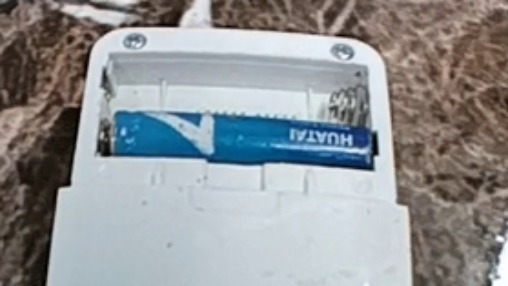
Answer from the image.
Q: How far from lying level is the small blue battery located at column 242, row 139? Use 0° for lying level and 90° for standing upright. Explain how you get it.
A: Ends: right column 373, row 151; left column 111, row 134
Axis, left to right (right, down, forward): x=1.00, y=0.07, z=0.07
Up: x=-0.02, y=-0.45, z=-0.89
Result: 6 degrees.
